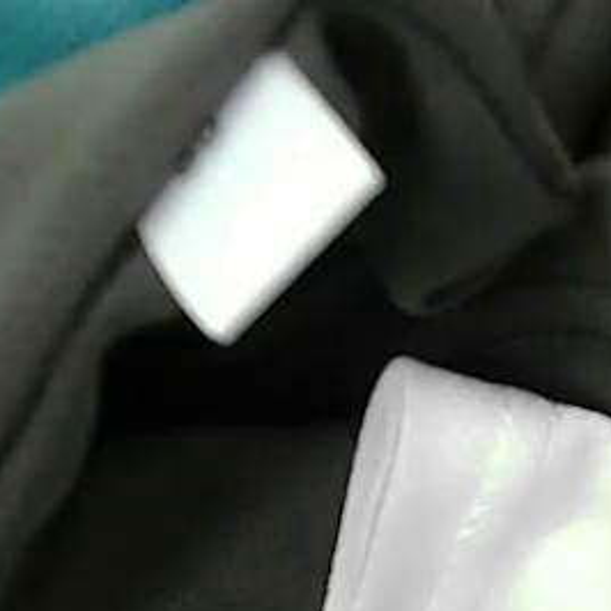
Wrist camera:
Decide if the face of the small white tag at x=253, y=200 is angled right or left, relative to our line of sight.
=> Left
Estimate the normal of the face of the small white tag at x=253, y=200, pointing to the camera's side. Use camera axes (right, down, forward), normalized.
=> x=-0.36, y=-0.33, z=-0.87
